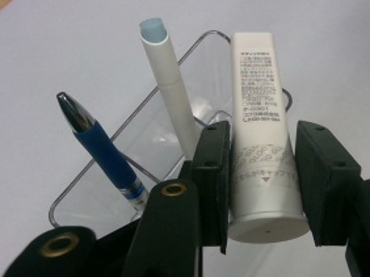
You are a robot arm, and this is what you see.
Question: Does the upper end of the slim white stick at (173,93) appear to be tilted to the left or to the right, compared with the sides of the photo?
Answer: to the left

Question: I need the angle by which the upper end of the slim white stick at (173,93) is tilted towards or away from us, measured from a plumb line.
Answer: away from us by 29°

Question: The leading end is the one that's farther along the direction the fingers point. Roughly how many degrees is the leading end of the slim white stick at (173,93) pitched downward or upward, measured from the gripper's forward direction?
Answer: downward by 61°

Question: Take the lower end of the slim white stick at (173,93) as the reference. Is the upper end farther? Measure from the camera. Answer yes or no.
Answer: no

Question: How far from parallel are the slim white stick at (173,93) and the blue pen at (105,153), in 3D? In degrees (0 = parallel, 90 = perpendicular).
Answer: 4°

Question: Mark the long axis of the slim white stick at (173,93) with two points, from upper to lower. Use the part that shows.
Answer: (149,19) and (195,158)

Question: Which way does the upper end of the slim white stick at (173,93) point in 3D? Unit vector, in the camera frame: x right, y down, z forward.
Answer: (-0.24, -0.73, -0.64)

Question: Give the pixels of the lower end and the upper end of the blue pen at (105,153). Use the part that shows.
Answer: (146,208) and (60,92)

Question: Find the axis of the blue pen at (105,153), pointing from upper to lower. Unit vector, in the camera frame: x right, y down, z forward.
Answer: (0.30, 0.72, 0.63)

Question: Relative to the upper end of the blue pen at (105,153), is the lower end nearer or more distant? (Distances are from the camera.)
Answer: more distant

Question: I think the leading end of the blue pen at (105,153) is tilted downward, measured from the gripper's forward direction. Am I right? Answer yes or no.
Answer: yes

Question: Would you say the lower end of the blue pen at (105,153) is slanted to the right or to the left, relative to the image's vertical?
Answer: to the right

